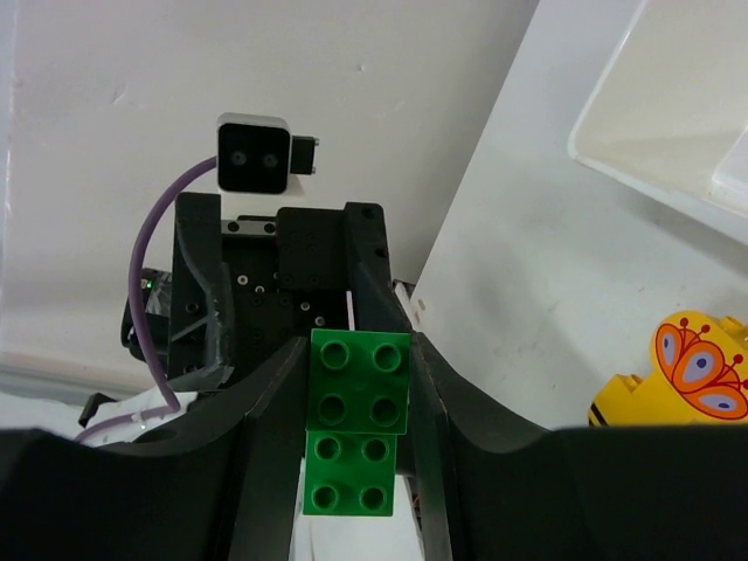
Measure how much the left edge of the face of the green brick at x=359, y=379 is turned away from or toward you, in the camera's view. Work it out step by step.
Normal (right, down, forward): (0.10, -0.02, -1.00)
Result: toward by 4°
